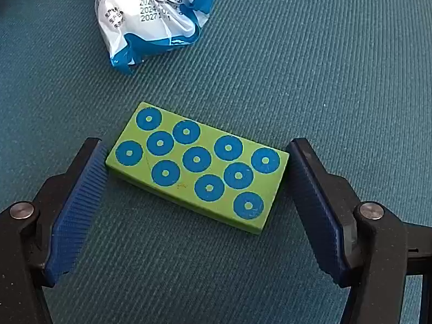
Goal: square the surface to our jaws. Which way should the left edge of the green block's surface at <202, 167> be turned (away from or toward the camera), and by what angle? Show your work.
Normal (right, down, forward): [-0.06, -0.31, -0.95]
Line between the fingertips: [1.00, -0.01, 0.07]
Result: turn it 7 deg toward the camera
